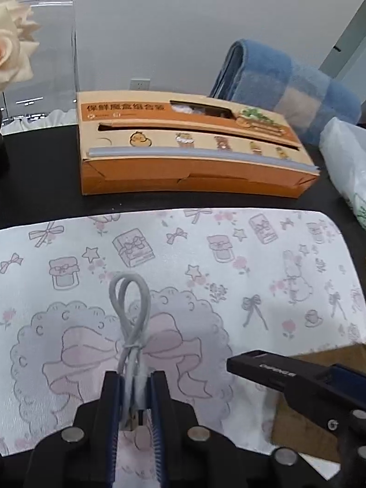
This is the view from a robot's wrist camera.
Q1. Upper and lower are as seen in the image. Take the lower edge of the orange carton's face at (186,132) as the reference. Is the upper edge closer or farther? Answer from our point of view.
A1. Farther

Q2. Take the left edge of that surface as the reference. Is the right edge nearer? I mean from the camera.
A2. No

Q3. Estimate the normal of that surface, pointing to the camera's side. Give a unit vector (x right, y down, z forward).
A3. (0.30, -0.44, -0.85)

